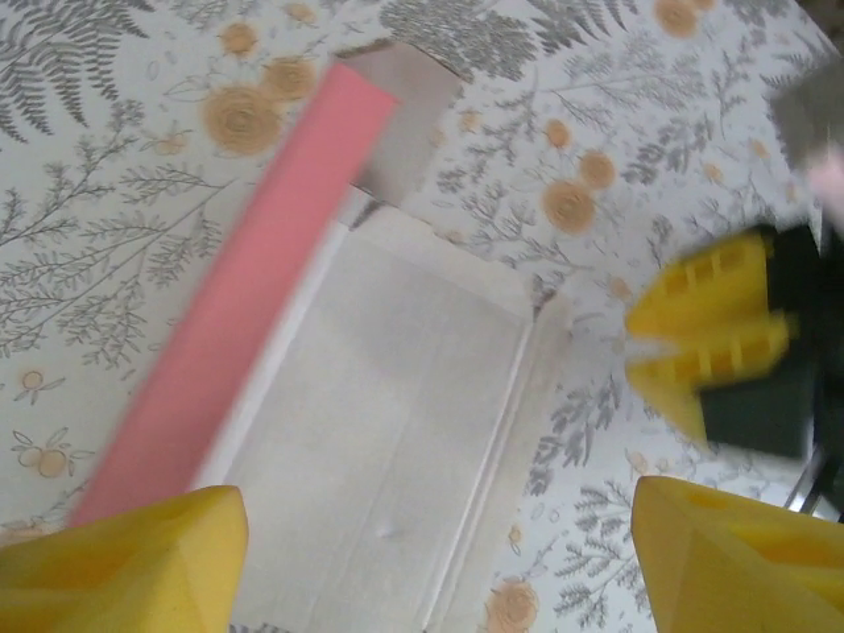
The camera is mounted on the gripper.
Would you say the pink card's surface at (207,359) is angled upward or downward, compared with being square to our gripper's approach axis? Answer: Upward
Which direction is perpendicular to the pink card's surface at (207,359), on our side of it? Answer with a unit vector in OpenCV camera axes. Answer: (0.28, -0.12, -0.95)
